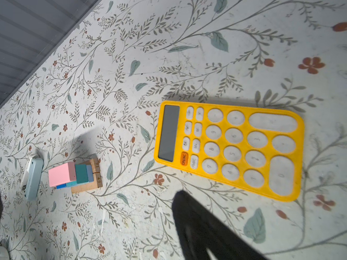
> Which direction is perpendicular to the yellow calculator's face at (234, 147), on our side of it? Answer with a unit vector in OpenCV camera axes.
[-0.26, -0.05, -0.96]
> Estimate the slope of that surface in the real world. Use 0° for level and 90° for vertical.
3 degrees
